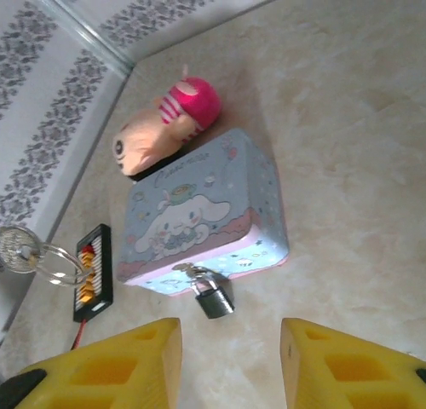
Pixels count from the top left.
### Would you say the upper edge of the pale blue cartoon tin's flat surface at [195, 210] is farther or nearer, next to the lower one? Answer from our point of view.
Farther.

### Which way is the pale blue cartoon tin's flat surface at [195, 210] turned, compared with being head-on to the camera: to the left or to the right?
Left.

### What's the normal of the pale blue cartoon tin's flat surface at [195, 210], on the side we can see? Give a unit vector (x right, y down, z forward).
x=-0.62, y=-0.41, z=-0.66

